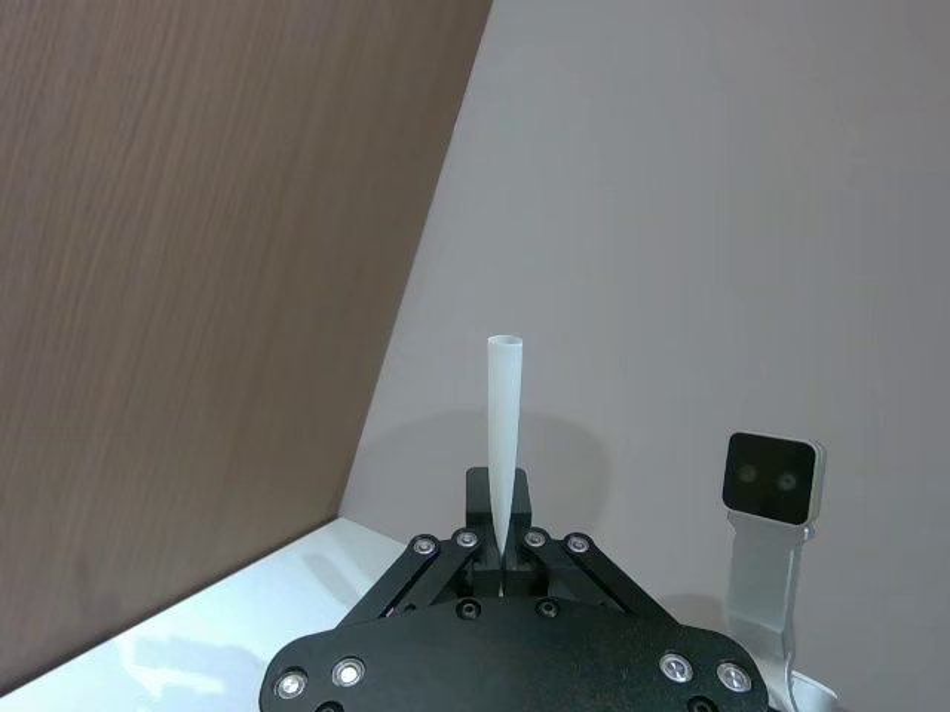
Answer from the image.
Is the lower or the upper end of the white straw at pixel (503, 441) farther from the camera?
lower
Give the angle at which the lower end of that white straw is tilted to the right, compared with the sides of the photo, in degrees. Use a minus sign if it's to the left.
-1
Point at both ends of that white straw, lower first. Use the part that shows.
(500, 550) and (506, 335)
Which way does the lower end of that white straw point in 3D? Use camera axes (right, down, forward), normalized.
(-0.01, 0.98, 0.21)
